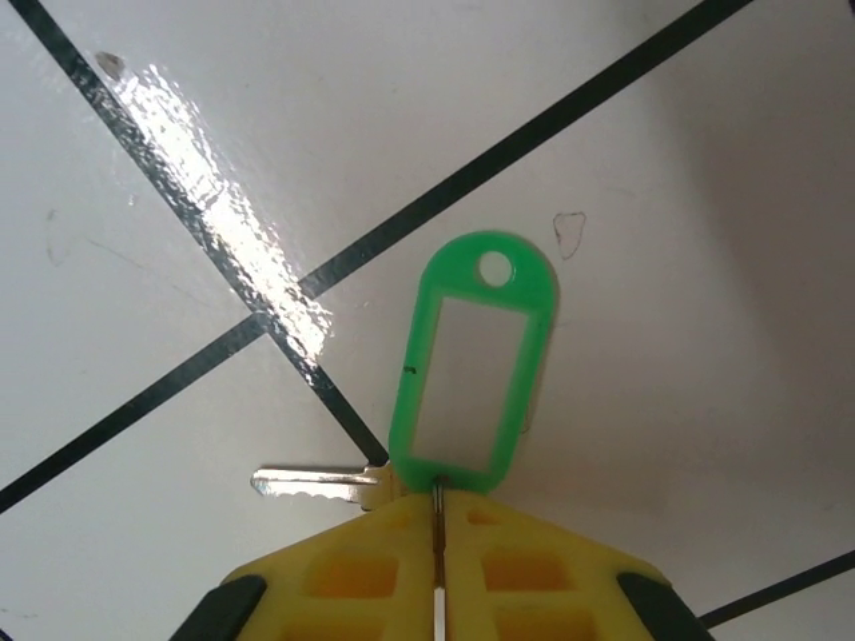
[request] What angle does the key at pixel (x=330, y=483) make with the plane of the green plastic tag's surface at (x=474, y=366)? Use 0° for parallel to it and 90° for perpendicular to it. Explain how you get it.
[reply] Ends: right (x=405, y=489); left (x=251, y=476)
Axis, left to right (right, down, forward): x=1.00, y=0.06, z=-0.04
Other normal: x=-0.06, y=0.28, z=-0.96
Result: 0°
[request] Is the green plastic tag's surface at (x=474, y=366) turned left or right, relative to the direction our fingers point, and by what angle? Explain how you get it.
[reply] Normal (right, down, forward): x=-0.06, y=0.28, z=-0.96
Fingers: x=0.00, y=-0.44, z=0.90
Result: 3° left
